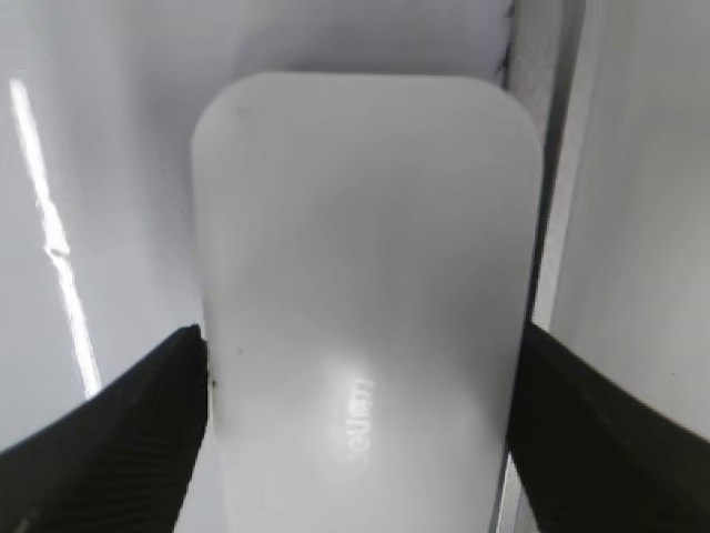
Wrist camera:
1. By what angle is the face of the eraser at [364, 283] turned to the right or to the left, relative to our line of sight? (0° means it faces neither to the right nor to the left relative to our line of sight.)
0°.
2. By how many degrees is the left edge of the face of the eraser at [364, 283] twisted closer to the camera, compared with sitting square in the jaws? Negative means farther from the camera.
-2
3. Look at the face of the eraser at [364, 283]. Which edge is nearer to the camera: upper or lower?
The upper edge.
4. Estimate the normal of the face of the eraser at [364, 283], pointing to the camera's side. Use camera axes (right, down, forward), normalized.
(-0.01, 0.35, -0.93)
